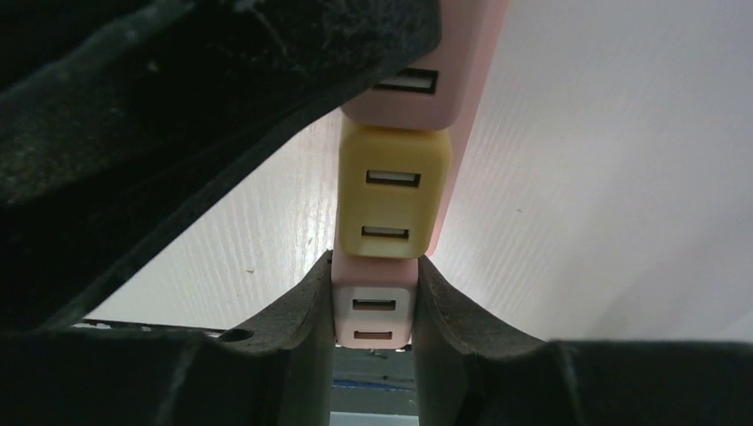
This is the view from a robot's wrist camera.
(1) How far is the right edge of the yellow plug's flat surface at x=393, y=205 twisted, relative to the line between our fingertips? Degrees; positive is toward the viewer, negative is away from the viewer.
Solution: 1
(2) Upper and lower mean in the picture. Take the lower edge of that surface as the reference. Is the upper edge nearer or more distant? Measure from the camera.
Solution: Nearer
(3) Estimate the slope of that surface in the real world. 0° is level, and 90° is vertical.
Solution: 2 degrees
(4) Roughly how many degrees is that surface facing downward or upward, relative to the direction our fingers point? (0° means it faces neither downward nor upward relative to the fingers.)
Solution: 10 degrees upward
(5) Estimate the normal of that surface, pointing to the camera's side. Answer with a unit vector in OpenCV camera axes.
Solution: x=-0.02, y=0.66, z=-0.75
